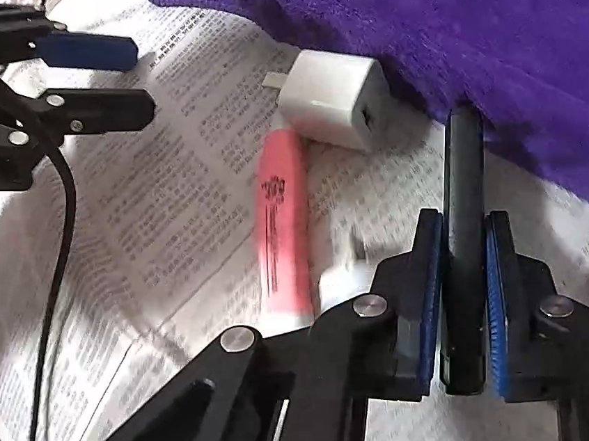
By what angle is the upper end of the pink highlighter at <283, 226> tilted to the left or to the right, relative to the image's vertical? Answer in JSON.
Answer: {"direction": "left", "degrees": 1}
